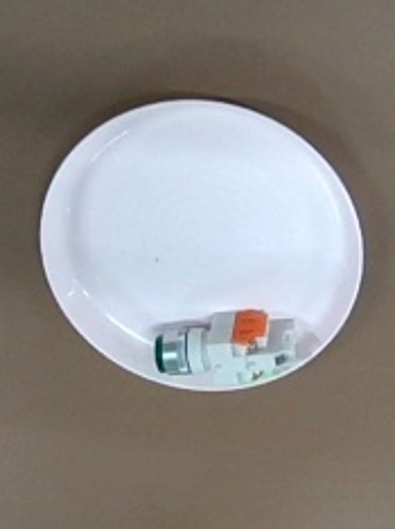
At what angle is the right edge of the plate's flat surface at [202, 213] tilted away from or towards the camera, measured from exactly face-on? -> Towards the camera by 10°
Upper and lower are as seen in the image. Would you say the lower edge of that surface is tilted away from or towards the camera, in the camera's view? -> Away from the camera
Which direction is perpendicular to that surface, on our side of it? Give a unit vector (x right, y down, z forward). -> x=-0.16, y=0.47, z=-0.87
